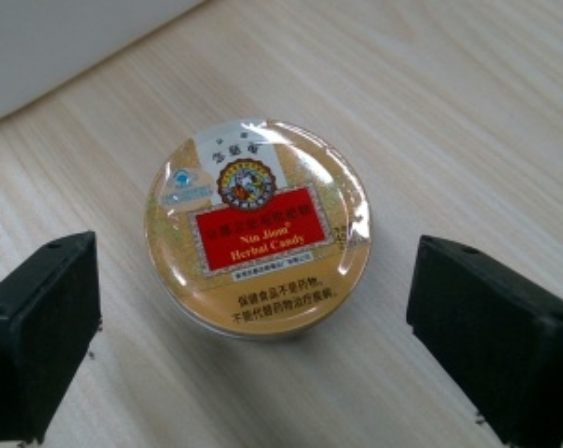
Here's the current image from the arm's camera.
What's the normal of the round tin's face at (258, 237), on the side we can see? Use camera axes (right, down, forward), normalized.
(0.14, -0.32, -0.94)

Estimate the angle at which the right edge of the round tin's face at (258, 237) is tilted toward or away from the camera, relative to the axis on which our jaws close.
1° toward

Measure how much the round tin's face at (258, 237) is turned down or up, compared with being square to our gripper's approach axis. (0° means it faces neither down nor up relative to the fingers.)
36° up

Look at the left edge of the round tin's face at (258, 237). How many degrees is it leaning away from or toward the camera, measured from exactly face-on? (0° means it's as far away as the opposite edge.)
5° toward

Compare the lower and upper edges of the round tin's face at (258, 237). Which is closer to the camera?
Lower

